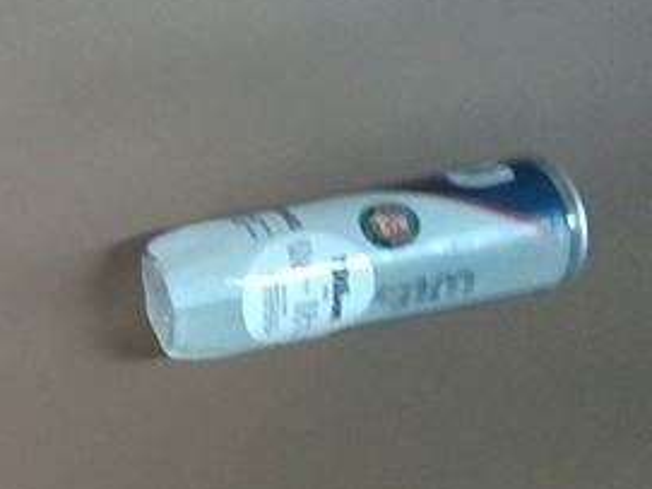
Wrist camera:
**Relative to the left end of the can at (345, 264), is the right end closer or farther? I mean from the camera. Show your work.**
Ends: right (584, 209); left (146, 310)
Axis, left to right (right, down, forward): [0.90, -0.21, 0.38]
Result: farther

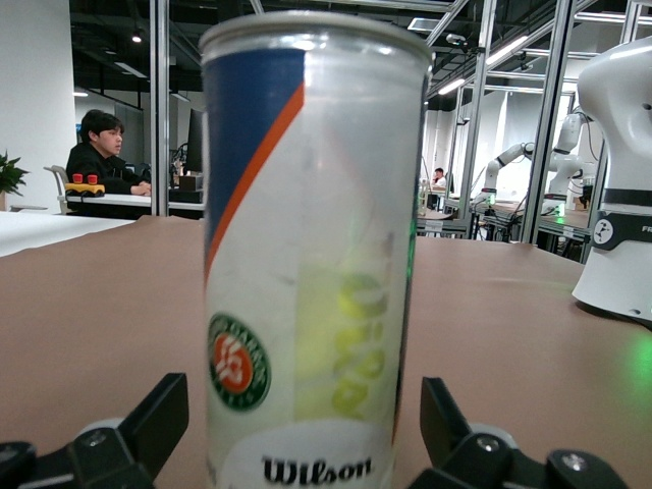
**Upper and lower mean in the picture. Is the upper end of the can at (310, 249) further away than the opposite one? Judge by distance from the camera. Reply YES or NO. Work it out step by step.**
Ends: upper (322, 12); lower (299, 488)
Axis, lower to upper (right, down, forward): [0.06, -0.98, -0.21]
Result: NO

